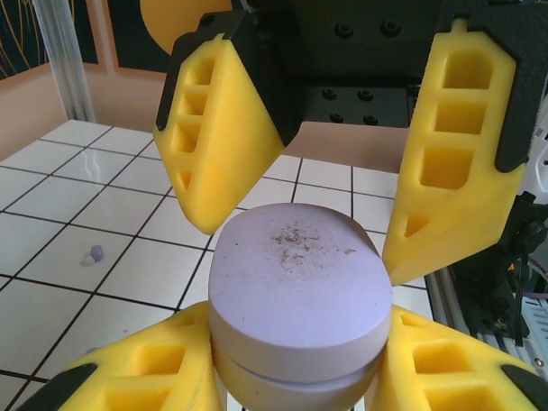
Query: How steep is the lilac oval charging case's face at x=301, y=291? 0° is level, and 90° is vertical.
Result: 5 degrees
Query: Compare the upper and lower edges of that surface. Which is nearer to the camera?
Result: lower
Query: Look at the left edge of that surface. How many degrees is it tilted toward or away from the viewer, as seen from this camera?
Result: 4 degrees toward
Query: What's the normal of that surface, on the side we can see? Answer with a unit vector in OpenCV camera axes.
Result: x=0.01, y=-0.83, z=-0.56
